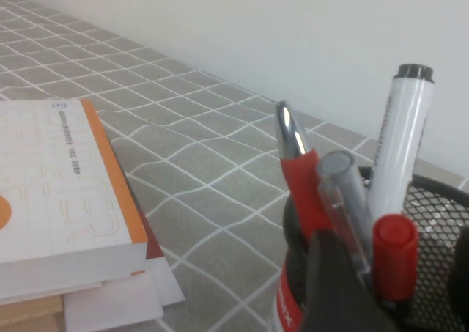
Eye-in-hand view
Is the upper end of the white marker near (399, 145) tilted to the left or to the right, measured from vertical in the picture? right
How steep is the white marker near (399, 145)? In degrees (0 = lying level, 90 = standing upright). 57°
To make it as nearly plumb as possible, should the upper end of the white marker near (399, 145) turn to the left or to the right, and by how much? turn it 9° right
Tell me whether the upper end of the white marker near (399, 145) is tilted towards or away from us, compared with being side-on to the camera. away
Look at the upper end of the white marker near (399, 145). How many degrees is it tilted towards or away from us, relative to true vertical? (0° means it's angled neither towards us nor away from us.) 33° away
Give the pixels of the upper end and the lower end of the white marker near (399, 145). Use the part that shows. (419, 64) and (381, 221)
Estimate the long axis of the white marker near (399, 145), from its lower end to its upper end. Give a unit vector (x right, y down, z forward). (0.24, -0.97, 0.08)
